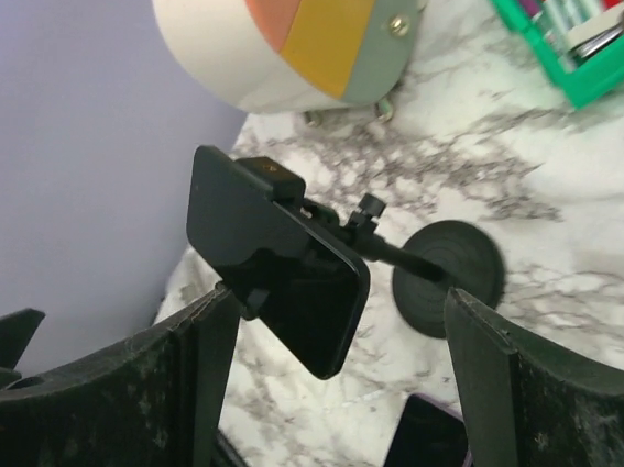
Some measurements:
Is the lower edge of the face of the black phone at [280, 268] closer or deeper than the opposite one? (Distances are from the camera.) deeper
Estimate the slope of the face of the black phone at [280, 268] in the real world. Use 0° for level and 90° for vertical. 27°
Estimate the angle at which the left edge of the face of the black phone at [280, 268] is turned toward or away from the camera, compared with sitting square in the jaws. away by 42°
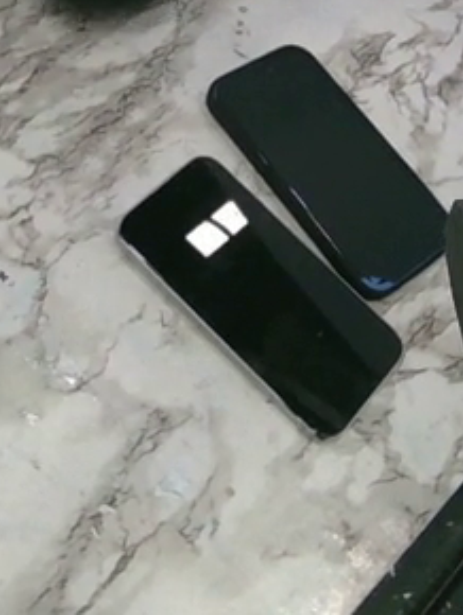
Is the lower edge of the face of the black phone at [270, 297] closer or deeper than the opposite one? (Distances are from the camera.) closer
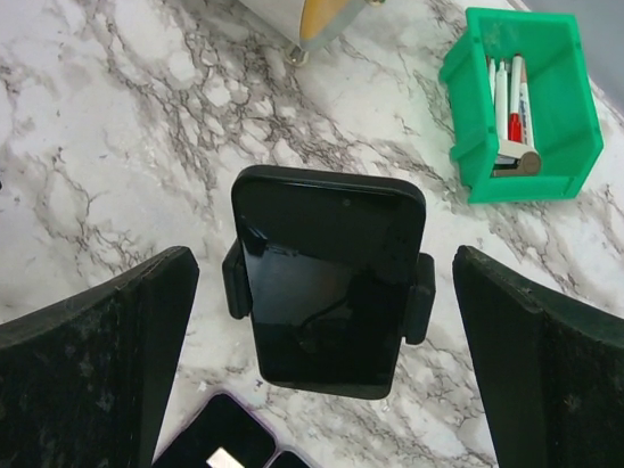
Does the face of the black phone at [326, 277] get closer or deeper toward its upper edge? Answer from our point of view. closer
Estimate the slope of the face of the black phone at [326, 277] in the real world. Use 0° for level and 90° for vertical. 53°
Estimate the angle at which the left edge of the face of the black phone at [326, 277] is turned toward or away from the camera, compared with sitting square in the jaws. away by 7°
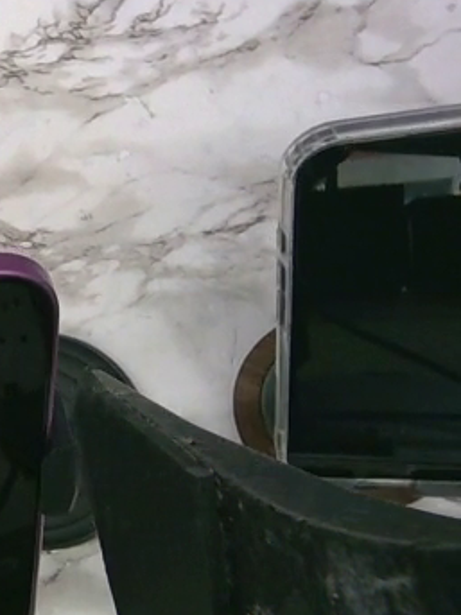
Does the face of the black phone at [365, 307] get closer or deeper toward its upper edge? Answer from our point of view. closer
